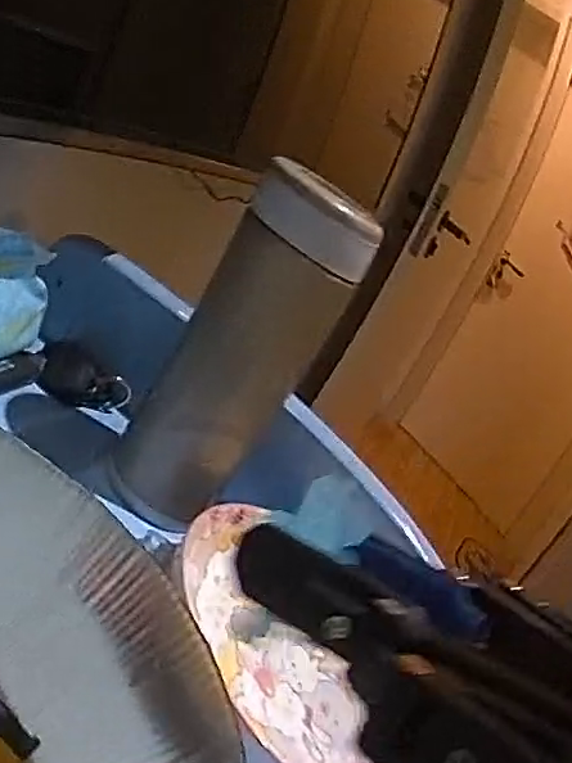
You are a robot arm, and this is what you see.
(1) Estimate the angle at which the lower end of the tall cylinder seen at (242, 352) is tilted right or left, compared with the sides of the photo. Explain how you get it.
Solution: Ends: lower (137, 512); upper (331, 184)
Result: 31° left.
